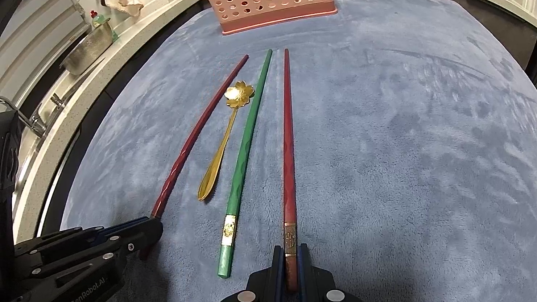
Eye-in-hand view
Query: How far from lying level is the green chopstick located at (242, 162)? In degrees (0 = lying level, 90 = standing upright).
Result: 1 deg
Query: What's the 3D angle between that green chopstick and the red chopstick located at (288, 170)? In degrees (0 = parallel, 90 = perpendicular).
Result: 5 deg
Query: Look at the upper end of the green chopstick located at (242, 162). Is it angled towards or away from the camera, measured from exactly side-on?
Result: Away from the camera
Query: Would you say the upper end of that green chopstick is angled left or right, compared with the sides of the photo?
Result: Right
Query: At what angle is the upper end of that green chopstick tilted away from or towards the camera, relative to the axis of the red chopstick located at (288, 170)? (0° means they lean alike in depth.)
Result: Towards the camera by 3 deg
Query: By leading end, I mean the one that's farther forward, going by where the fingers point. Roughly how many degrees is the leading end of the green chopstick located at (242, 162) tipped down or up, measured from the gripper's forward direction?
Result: Up by 51 deg
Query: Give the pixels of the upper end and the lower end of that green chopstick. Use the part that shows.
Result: (270, 49) and (223, 277)
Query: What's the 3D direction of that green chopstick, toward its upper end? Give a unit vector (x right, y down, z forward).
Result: (0.12, -0.81, 0.57)
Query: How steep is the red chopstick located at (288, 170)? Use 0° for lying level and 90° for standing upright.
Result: 1 deg
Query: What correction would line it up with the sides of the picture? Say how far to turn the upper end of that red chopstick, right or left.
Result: Turn it right by 1 deg
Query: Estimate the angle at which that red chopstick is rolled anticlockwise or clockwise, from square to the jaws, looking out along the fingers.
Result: Anticlockwise by 2 deg
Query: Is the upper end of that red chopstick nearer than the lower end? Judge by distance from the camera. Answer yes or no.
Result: No
